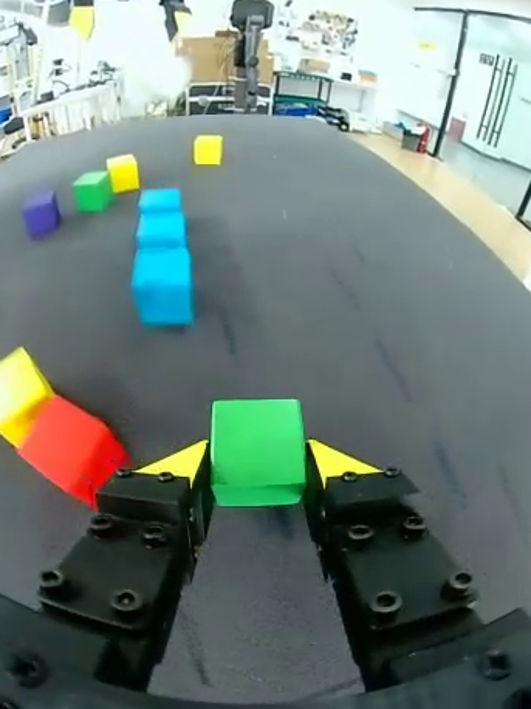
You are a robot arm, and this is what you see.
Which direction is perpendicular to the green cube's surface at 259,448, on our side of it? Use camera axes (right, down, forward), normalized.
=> x=0.03, y=-0.64, z=-0.77
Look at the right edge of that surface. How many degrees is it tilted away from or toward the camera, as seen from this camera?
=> away from the camera by 1 degree
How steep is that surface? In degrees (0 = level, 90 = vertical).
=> 4 degrees
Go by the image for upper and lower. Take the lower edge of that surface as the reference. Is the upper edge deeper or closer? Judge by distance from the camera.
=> deeper
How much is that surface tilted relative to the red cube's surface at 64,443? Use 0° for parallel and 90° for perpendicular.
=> 5 degrees
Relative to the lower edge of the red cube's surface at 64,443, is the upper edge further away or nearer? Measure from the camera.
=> further away
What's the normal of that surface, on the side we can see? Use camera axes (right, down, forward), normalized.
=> x=0.10, y=-0.60, z=-0.79
